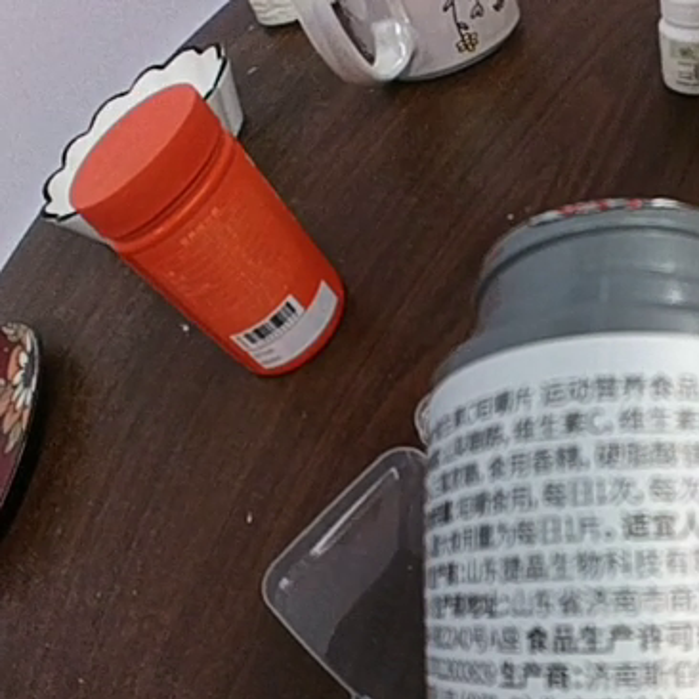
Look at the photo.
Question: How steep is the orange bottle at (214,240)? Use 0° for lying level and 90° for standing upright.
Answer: 88 degrees

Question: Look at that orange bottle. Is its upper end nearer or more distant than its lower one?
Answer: nearer

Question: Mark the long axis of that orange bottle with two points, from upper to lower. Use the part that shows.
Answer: (117,123) and (315,353)

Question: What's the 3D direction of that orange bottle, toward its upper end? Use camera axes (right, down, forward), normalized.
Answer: [-0.47, -0.54, -0.70]

